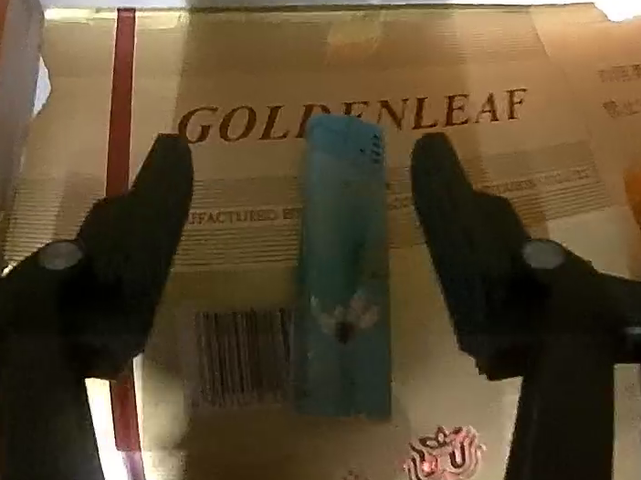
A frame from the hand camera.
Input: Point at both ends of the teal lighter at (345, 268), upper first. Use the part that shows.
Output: (348, 113) and (340, 420)
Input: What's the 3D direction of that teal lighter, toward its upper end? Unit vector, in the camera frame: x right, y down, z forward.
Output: (0.03, -0.98, 0.19)
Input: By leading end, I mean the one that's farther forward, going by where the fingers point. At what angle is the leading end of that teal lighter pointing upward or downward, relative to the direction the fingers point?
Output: 40° up
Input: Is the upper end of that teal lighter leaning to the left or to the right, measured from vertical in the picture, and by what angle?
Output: 1° right
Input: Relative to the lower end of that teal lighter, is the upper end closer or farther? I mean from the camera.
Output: Farther
